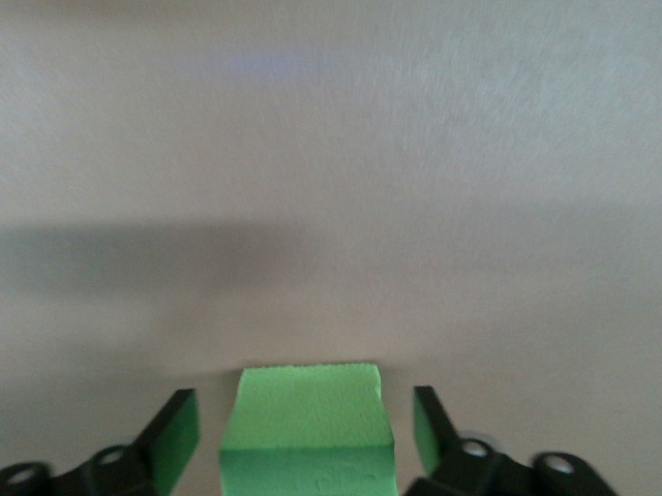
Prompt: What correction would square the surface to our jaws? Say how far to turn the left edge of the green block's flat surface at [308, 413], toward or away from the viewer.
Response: 0 degrees

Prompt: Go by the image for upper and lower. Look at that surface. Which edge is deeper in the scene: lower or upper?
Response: the upper edge

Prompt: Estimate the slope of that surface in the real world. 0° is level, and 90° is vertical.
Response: 84 degrees

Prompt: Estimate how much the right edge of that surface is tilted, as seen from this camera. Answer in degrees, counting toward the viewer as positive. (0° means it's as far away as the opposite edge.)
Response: 4

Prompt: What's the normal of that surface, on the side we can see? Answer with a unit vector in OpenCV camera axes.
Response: x=-0.02, y=-0.96, z=-0.28

